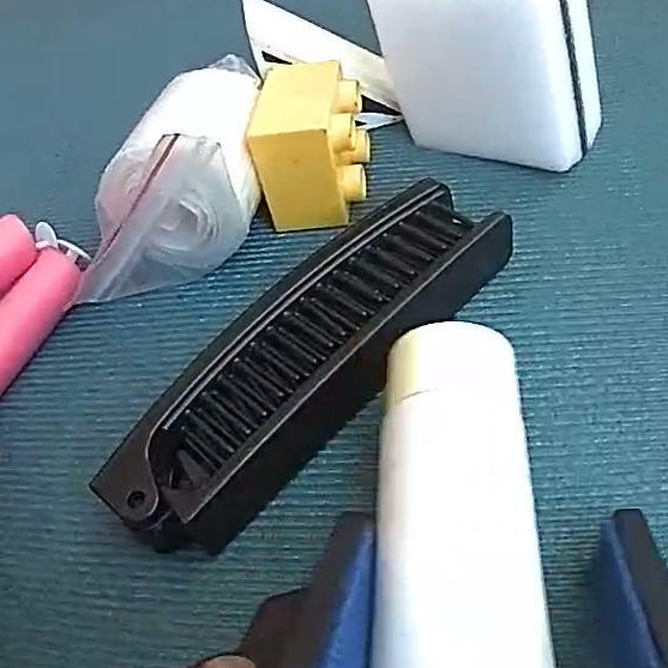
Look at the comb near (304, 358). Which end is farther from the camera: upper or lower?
Upper
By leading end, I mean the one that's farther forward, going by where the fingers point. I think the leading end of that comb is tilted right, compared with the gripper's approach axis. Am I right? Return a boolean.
True
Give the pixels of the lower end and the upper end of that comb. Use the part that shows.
(134, 536) and (482, 186)
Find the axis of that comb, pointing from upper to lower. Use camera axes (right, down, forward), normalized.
[-0.66, 0.66, -0.35]
